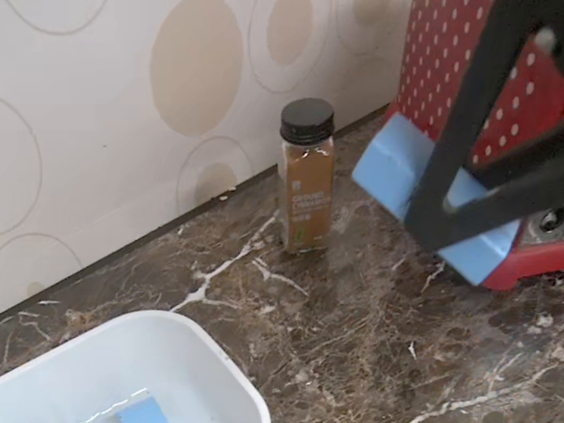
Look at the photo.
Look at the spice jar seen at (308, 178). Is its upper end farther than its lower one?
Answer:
No.
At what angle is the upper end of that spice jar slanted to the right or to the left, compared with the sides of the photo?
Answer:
1 degree right.
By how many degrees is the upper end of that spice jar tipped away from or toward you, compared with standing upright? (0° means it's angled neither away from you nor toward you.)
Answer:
3 degrees away.
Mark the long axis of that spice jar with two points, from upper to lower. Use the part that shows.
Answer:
(308, 97) and (307, 252)
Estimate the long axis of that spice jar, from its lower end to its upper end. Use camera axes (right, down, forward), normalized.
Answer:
(-0.05, -0.87, -0.49)
